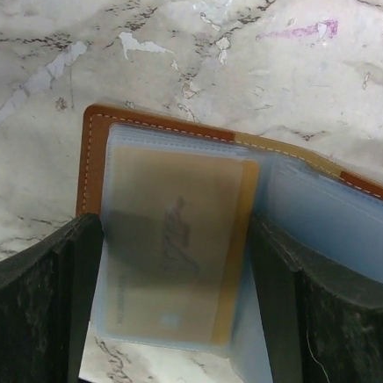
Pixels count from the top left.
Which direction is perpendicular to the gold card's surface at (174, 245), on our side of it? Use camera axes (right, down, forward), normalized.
x=-0.04, y=0.36, z=-0.93
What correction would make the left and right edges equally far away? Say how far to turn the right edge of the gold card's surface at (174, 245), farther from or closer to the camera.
Turn it 5 deg farther from the camera.
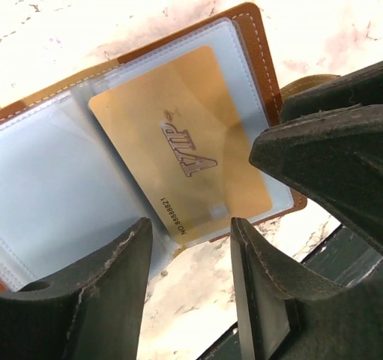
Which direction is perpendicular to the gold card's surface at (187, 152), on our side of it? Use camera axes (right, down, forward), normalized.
x=0.13, y=0.43, z=-0.89
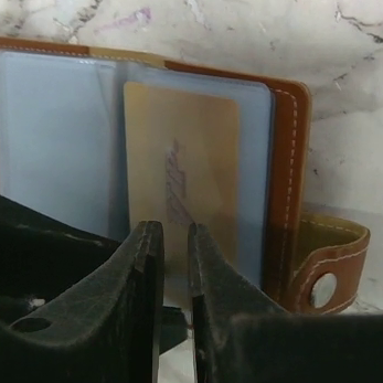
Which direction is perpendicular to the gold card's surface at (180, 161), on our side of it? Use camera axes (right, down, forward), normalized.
x=-0.47, y=0.31, z=-0.83
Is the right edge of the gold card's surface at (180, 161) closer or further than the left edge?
Closer.
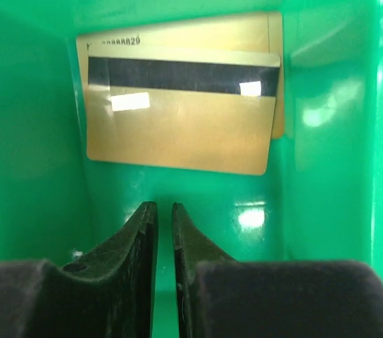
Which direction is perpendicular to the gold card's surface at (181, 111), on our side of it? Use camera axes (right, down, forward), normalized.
x=-0.05, y=0.22, z=-0.97
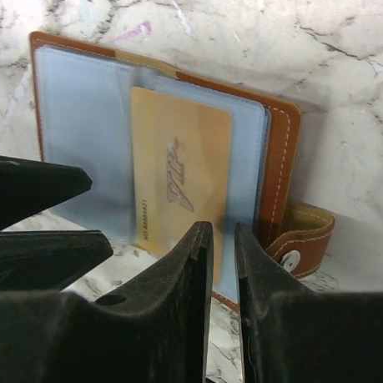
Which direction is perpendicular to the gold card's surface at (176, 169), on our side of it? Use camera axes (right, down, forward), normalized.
x=-0.67, y=0.32, z=-0.67
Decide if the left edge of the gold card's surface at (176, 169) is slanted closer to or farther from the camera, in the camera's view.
Farther from the camera.
